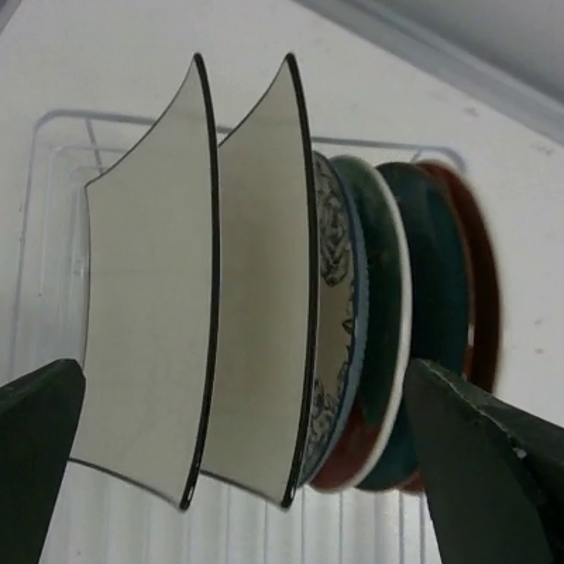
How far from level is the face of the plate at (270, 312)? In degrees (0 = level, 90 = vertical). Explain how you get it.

Normal (right, down, forward): x=-0.82, y=-0.16, z=-0.54
Up: x=0.19, y=-0.22, z=-0.96
Result: 66 degrees

